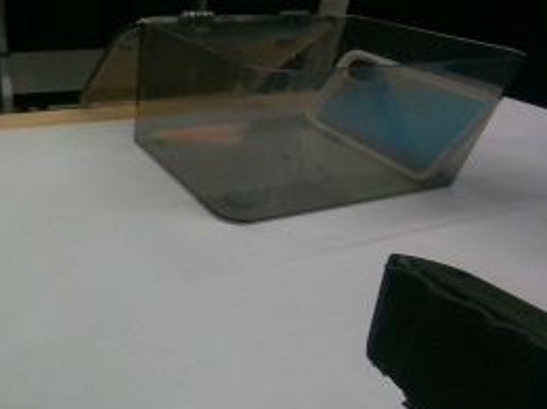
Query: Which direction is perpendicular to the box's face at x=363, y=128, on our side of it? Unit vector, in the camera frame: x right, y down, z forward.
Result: x=0.59, y=0.51, z=-0.63
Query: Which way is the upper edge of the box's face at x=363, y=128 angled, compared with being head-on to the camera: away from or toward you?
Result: Toward
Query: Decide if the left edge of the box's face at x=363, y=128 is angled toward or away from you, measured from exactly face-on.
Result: Toward
